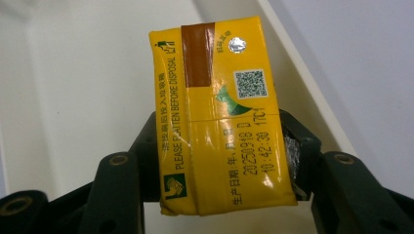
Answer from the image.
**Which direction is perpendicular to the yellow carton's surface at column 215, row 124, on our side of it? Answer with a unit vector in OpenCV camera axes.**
[-0.04, -0.19, -0.98]

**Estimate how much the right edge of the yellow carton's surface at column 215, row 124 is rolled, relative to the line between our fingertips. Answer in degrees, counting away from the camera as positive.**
-3

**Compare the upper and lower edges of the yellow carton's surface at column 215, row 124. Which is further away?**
The upper edge.

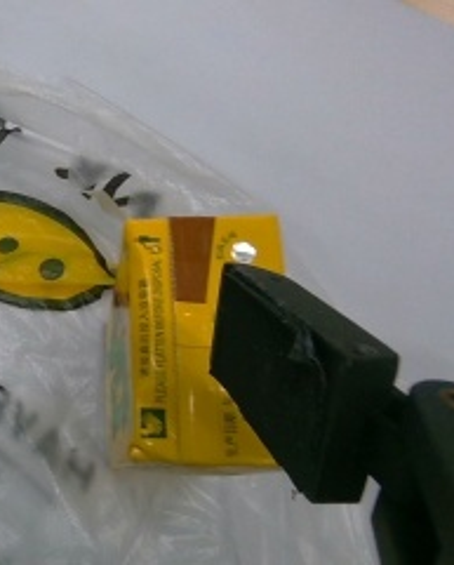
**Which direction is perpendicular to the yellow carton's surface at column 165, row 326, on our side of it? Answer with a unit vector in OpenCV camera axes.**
[0.25, -0.33, -0.91]

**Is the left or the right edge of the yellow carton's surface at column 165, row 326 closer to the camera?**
The left edge.

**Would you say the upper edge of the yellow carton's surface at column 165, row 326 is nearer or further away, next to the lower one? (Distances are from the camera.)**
Further away.

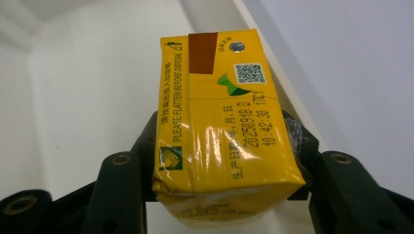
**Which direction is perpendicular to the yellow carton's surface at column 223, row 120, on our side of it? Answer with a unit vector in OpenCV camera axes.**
[-0.06, -0.46, -0.88]

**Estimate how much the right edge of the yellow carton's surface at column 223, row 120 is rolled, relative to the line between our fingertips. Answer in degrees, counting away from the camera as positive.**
-4

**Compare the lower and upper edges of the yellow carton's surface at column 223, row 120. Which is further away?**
The upper edge.

